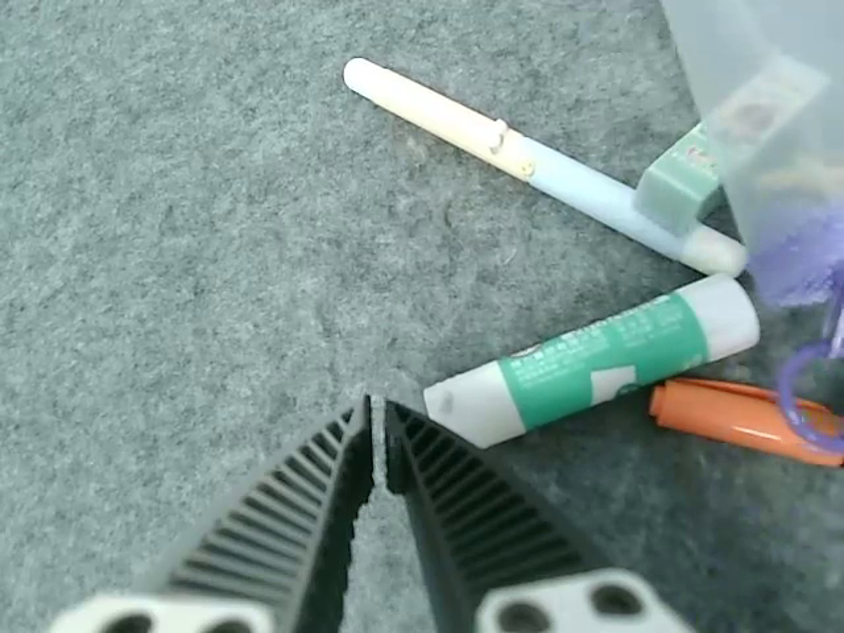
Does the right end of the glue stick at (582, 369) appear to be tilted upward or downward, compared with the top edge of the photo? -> Up.
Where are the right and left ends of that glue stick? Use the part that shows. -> (751, 304) and (433, 427)
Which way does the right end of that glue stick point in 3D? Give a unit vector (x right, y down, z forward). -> [0.92, -0.38, -0.09]
